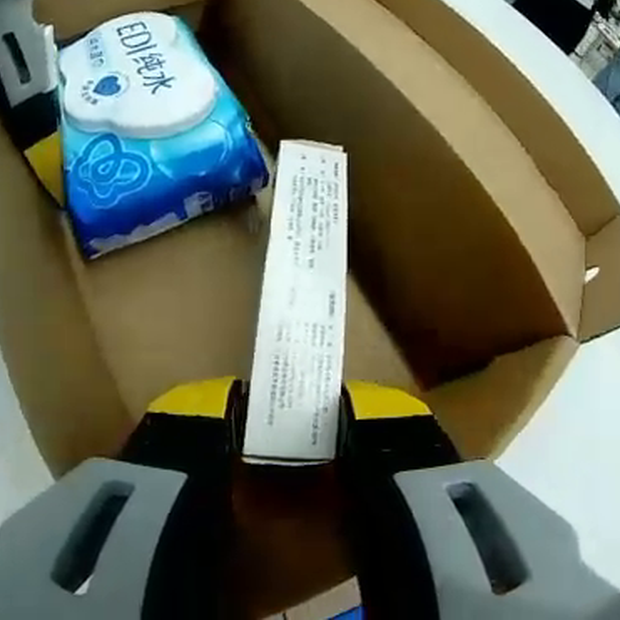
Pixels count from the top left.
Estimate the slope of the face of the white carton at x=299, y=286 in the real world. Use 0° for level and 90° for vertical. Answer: 3 degrees
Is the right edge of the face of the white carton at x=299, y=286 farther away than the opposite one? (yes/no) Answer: yes
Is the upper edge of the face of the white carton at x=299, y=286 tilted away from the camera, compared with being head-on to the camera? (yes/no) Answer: yes
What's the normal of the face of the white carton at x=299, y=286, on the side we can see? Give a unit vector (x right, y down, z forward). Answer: x=0.20, y=-0.24, z=-0.95
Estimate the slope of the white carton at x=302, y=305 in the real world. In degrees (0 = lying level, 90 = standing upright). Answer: 1 degree
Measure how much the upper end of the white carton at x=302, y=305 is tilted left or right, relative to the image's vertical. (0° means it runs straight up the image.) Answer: 5 degrees right
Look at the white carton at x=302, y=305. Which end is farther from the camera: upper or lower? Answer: upper
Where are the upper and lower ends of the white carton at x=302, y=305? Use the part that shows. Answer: x=315, y=142 and x=285, y=466
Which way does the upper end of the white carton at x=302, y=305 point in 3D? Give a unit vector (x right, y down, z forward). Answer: x=0.08, y=-0.96, z=0.26
